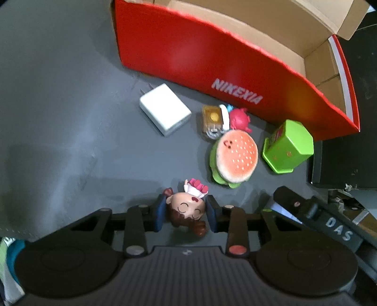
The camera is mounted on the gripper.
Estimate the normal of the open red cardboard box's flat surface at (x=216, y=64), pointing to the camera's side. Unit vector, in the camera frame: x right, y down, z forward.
[-0.18, 0.97, -0.17]
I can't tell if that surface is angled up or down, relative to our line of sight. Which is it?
down
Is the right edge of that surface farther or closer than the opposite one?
closer
